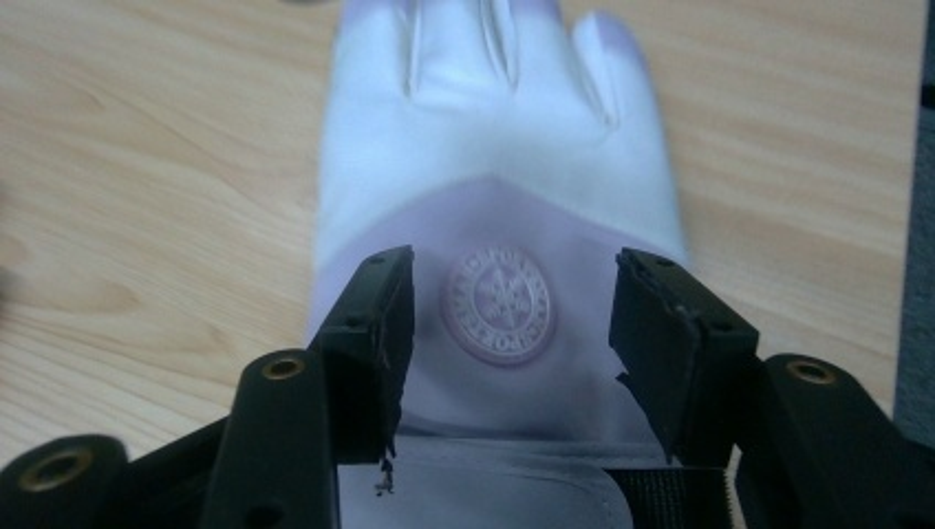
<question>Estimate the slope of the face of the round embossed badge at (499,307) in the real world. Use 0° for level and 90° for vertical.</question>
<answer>20 degrees</answer>
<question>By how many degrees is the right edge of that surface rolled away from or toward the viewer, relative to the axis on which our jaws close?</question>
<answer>2 degrees toward the viewer</answer>
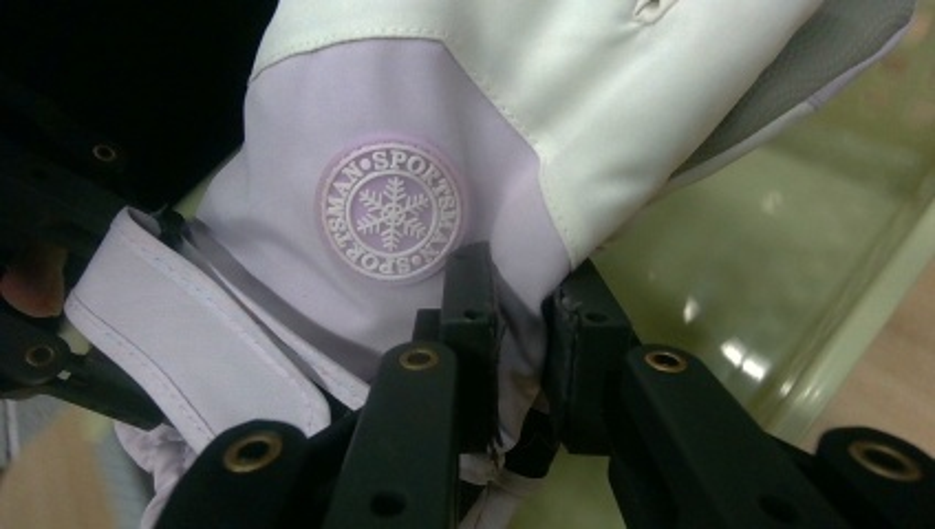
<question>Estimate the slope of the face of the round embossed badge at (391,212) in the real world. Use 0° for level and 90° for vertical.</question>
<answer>47 degrees</answer>
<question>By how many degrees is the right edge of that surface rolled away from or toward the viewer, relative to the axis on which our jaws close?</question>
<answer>1 degree toward the viewer</answer>
